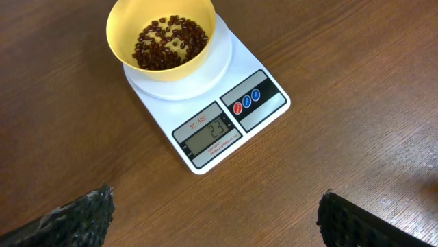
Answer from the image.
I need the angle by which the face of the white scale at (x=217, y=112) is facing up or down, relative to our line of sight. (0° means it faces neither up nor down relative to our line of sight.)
up by 15°
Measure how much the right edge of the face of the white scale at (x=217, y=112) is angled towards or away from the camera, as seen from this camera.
away by 1°
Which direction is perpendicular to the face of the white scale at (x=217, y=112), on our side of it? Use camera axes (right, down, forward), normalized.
x=0.03, y=-0.21, z=-0.98
